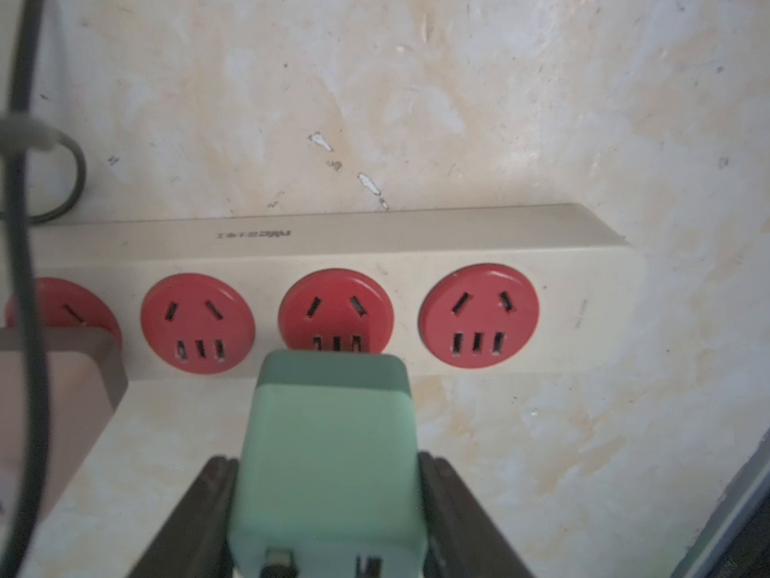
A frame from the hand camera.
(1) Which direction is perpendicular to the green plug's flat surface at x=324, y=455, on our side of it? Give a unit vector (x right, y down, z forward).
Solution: [0.15, -0.73, -0.67]
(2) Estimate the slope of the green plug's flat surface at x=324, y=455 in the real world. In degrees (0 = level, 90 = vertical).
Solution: 80°
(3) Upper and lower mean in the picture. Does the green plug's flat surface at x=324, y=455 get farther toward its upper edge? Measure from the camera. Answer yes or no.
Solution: Yes
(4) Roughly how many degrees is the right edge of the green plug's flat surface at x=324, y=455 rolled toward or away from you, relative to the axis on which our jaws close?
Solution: 2° away
